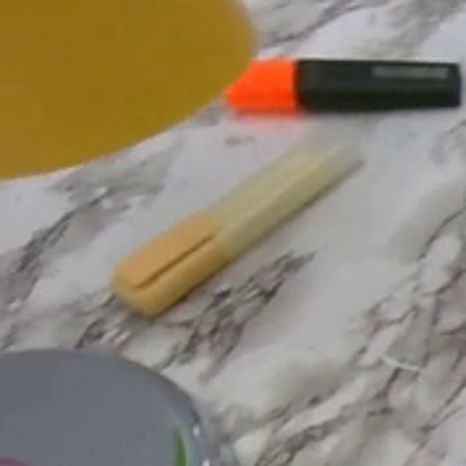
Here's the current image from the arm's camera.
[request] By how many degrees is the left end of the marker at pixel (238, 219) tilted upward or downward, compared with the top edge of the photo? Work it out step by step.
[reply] Ends: left (120, 298); right (349, 144)
Result: 34° downward
